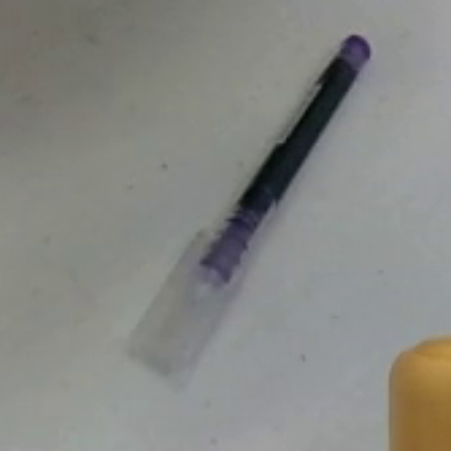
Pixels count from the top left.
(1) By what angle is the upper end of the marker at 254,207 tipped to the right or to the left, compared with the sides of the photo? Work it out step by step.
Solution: Ends: upper 364,39; lower 150,366
Result: to the right by 33°
